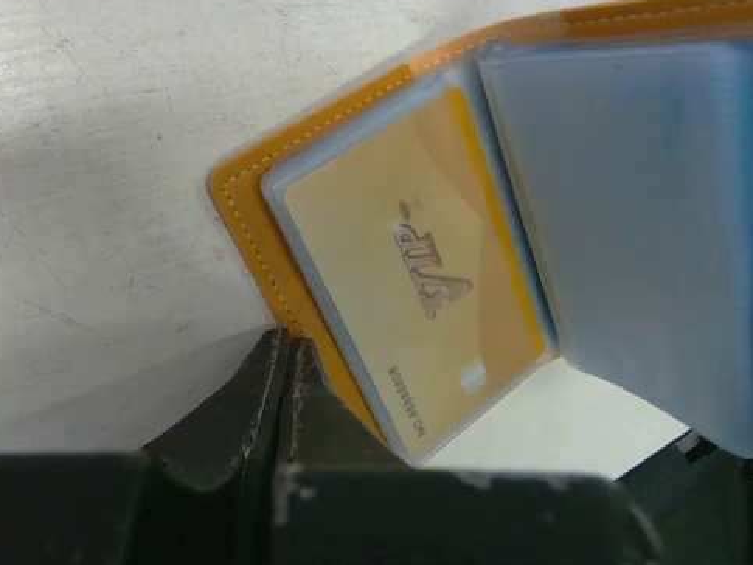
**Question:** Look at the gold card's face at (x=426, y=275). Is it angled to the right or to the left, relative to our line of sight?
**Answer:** Right.

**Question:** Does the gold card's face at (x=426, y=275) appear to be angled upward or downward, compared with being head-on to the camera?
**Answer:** Down.

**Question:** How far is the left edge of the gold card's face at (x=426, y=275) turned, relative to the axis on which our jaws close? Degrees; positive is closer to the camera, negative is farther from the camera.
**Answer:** 26

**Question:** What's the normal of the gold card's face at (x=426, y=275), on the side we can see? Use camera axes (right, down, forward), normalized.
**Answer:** (0.51, 0.17, -0.84)

